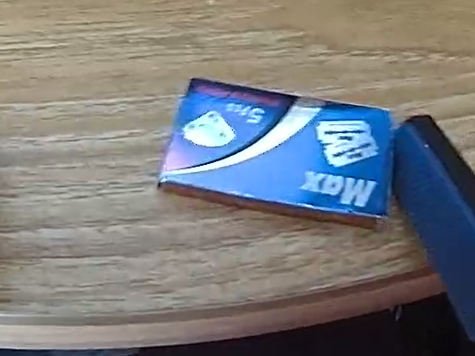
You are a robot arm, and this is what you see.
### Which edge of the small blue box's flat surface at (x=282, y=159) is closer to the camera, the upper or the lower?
The lower edge

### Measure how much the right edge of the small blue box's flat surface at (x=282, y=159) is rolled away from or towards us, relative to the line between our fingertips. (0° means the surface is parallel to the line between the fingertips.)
3 degrees towards us

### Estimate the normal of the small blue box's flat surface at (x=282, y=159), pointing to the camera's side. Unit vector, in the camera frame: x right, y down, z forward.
x=0.05, y=-0.37, z=-0.93

